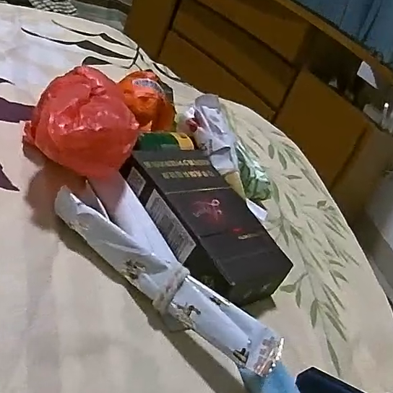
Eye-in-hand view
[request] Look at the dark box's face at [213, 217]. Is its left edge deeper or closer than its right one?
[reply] Closer.
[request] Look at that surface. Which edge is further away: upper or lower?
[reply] Upper.
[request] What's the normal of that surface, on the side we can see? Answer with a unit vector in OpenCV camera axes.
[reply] (0.46, -0.73, -0.50)
